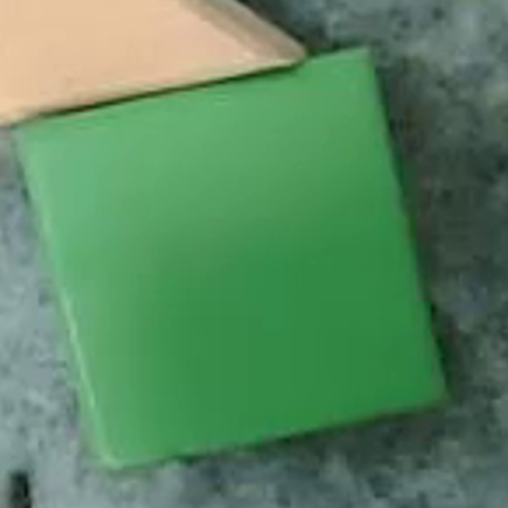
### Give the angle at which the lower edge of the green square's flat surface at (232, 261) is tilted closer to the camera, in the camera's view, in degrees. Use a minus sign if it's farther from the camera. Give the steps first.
Normal (right, down, forward): x=-0.06, y=0.06, z=-1.00
Result: -3

